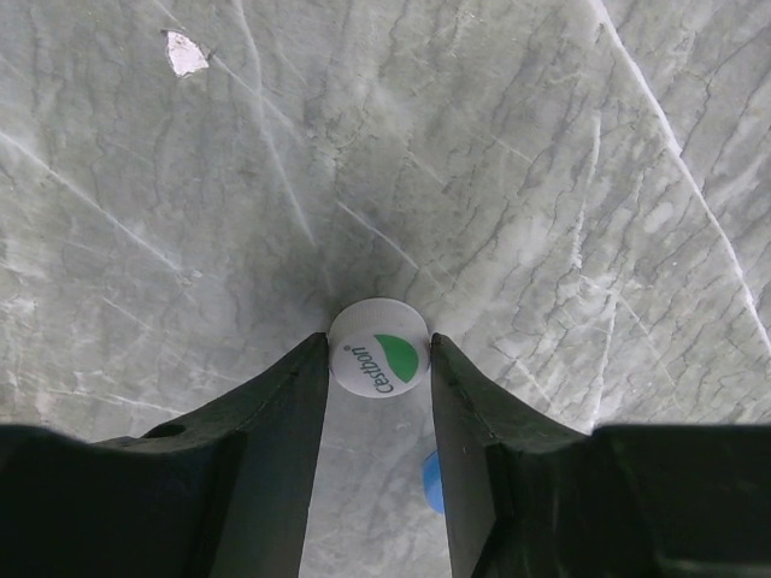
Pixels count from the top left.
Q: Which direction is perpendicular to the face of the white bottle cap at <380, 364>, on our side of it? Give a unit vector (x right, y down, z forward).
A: (-0.01, 0.53, -0.85)
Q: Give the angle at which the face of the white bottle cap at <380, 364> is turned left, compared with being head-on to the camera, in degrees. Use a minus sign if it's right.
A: 1
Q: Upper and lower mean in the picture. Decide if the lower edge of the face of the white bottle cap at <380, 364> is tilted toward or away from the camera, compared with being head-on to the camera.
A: away from the camera
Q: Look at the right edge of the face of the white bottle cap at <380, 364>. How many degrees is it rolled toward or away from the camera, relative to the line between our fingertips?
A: away from the camera by 1°
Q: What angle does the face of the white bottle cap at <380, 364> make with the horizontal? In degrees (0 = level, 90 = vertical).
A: 4°
